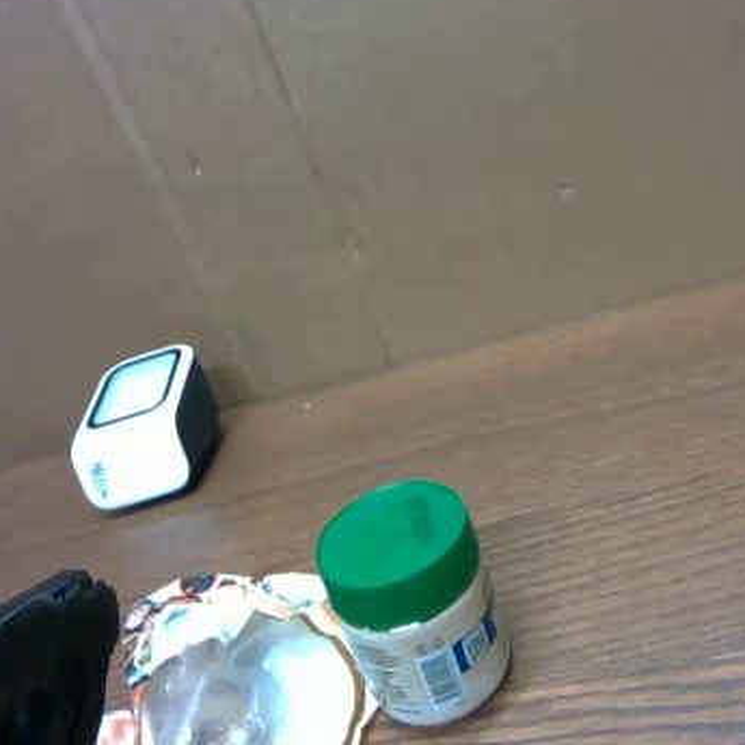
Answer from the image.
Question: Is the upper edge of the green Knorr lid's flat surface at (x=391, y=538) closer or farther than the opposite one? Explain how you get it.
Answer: Normal (right, down, forward): x=-0.33, y=-0.84, z=-0.43
Result: Farther.

